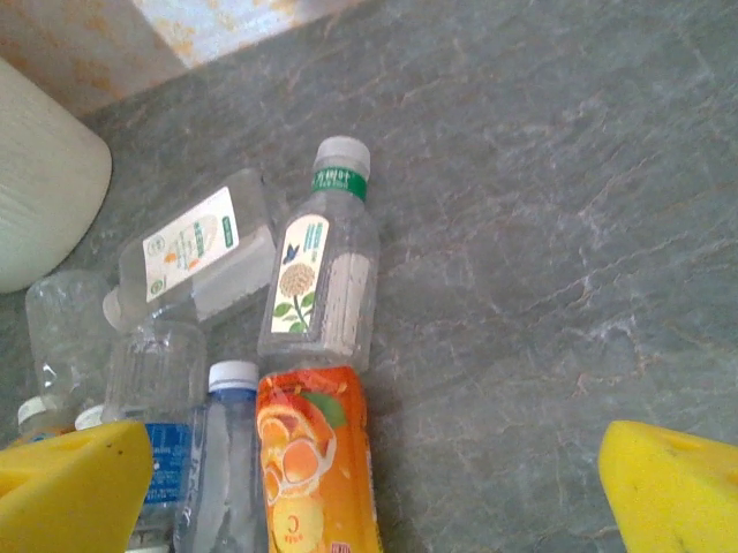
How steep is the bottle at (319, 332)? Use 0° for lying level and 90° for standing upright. 3°
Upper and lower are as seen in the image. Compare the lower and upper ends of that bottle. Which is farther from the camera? upper
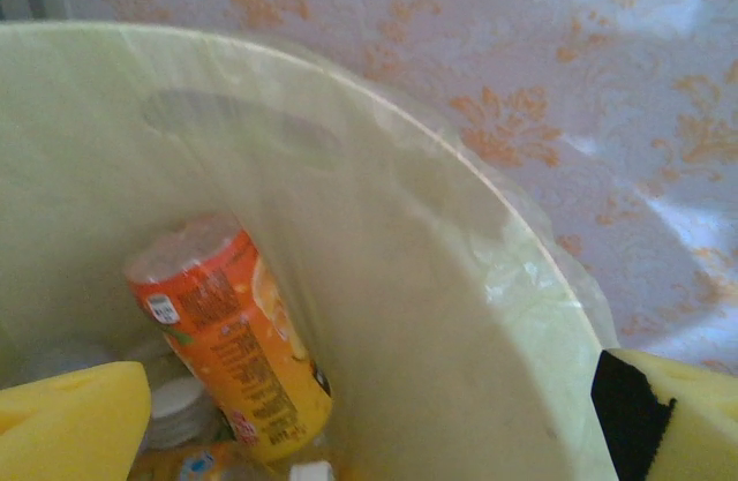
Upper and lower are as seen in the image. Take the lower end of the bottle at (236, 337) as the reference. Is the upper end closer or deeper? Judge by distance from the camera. closer
